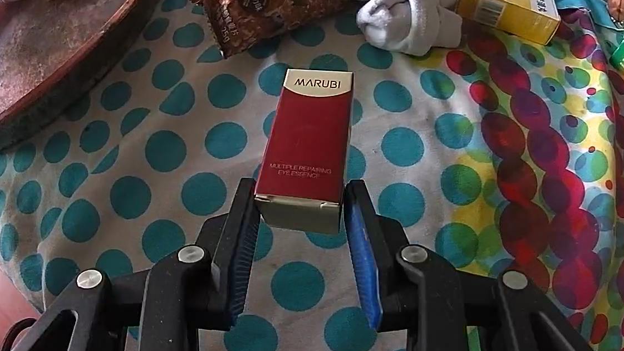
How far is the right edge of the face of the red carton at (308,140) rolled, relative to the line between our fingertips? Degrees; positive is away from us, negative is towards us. -3
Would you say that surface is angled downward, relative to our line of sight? No
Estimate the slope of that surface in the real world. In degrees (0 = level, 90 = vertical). 5°
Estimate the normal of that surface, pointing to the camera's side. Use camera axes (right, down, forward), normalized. (-0.03, -0.47, -0.88)
